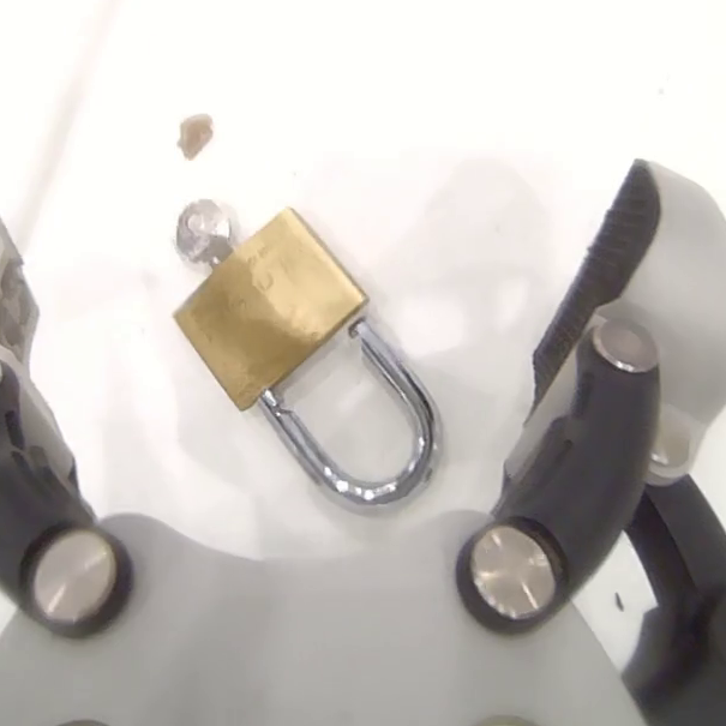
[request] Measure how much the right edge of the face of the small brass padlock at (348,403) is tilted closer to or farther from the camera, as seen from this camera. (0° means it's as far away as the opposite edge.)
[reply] 12 deg closer
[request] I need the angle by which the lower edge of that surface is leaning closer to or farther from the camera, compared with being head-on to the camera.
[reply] 9 deg farther
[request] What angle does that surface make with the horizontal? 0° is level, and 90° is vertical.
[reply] 1 deg
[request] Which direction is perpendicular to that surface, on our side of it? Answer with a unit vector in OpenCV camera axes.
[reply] (-0.19, 0.08, -0.98)
